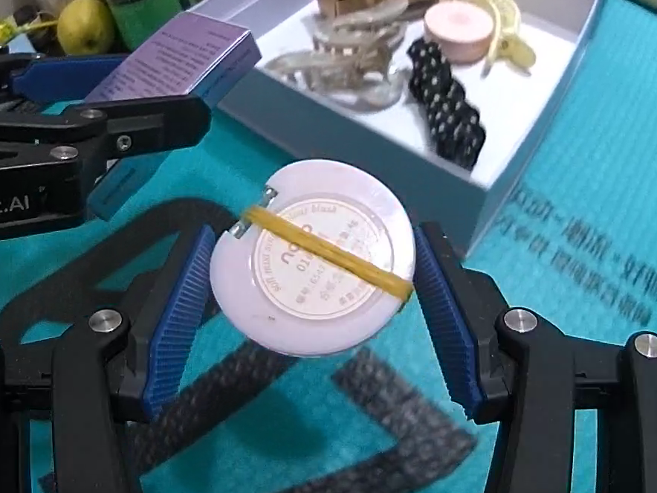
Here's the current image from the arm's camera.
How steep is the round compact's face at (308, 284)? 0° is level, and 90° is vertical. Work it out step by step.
Normal (right, down, forward): [-0.05, -0.36, -0.93]
Up: [-0.08, -0.45, -0.89]
Result: 6 deg
